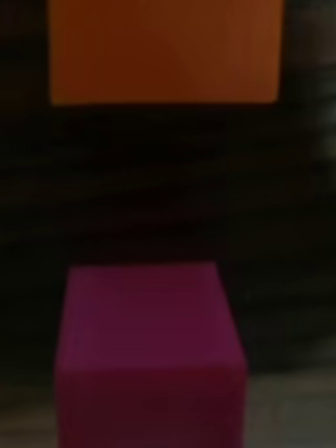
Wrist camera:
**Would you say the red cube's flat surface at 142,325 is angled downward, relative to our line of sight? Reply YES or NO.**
NO

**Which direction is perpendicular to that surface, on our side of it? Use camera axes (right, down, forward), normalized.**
(0.01, -0.92, -0.39)

